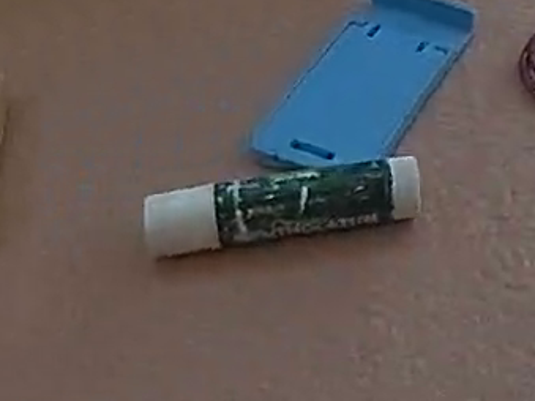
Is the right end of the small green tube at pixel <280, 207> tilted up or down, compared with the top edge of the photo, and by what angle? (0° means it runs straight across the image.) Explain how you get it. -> Ends: right <419, 188>; left <143, 229>
Result: up by 8°
